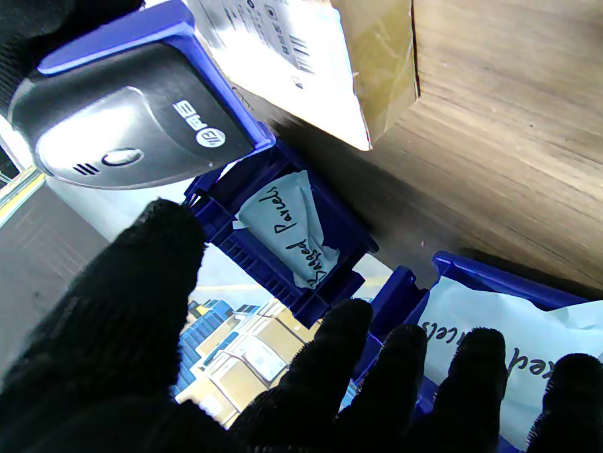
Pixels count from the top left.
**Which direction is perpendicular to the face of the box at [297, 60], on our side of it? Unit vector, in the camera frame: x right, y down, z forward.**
(-0.67, 0.71, -0.19)

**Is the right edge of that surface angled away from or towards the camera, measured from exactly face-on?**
Towards

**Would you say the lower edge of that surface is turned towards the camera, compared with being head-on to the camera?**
No

